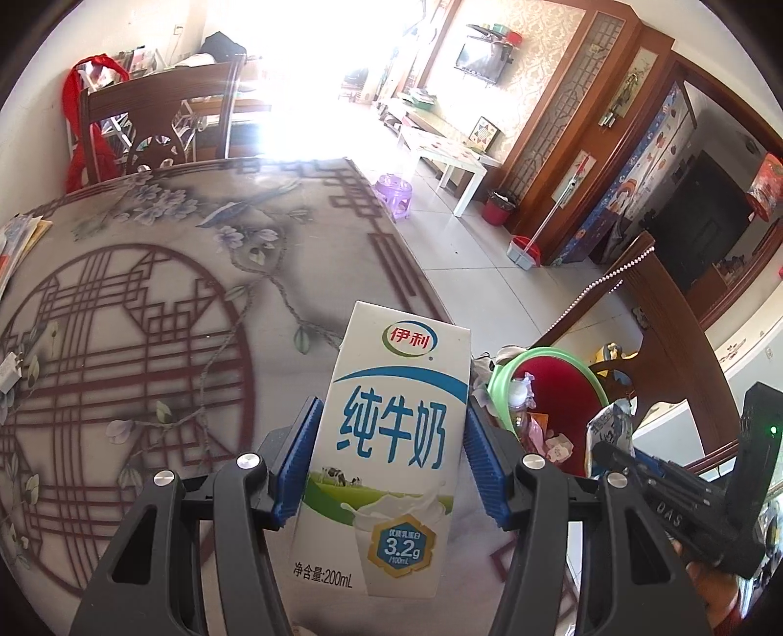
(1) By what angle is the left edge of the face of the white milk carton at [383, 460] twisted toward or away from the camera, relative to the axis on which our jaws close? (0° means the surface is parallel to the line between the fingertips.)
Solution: Toward by 7 degrees.
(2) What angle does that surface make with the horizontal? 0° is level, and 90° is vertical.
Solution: 11 degrees.
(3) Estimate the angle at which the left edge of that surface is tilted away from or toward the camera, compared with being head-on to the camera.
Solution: Toward by 7 degrees.
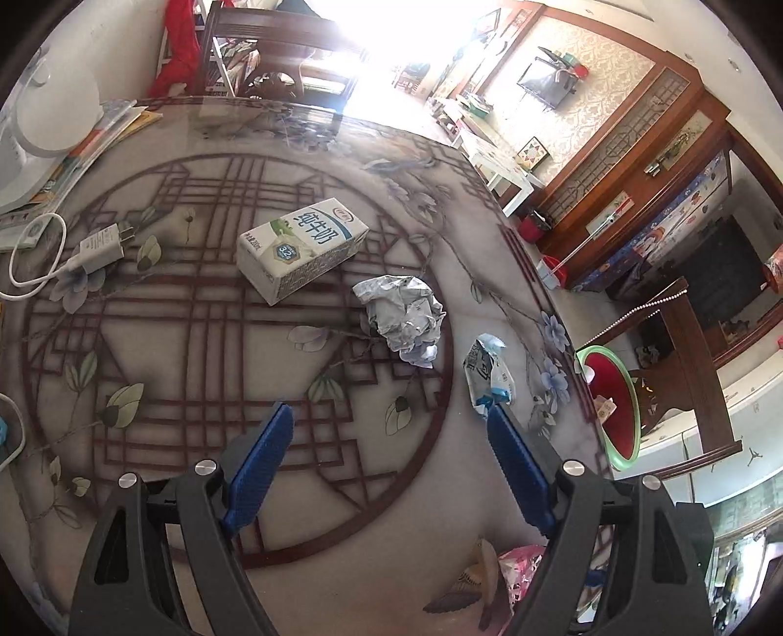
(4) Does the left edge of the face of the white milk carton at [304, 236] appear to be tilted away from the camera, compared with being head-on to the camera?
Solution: No.
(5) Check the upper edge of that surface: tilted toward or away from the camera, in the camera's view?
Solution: Away.
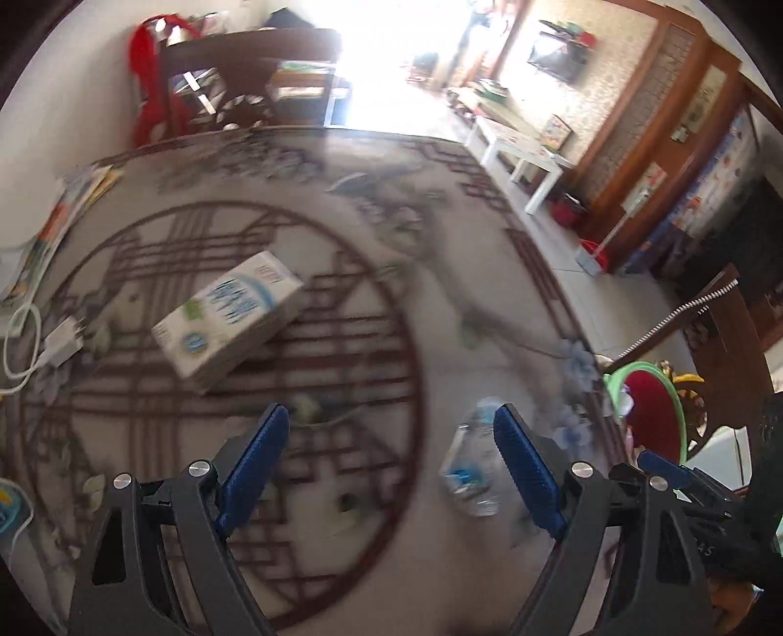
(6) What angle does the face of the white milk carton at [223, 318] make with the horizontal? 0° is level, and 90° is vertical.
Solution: 3 degrees.
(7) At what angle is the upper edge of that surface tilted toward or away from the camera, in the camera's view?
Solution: Away by 32 degrees.
